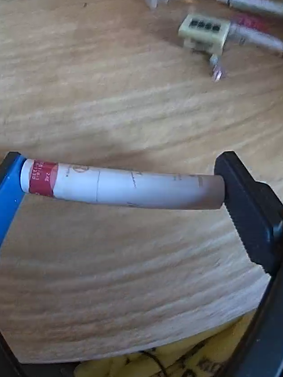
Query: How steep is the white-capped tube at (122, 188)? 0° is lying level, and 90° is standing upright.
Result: 1 deg
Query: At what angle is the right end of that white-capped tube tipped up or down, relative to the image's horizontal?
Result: down by 6 deg
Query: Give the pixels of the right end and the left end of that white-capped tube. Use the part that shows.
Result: (224, 193) and (20, 174)
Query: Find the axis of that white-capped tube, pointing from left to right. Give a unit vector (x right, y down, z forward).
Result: [0.99, 0.09, 0.06]
